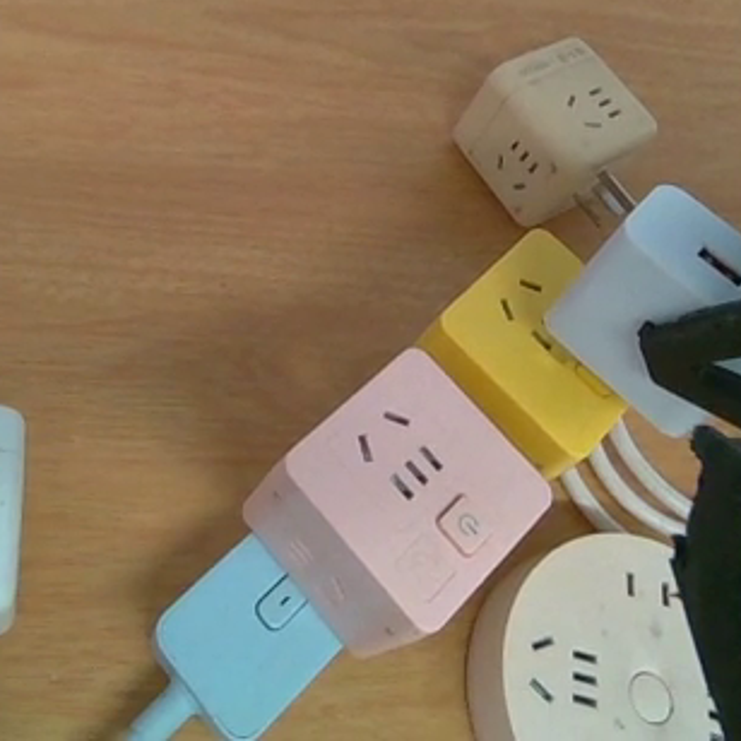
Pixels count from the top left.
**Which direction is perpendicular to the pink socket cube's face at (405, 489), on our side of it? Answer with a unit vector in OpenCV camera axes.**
x=0.31, y=-0.37, z=-0.87

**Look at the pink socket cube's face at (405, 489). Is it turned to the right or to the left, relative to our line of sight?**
Right

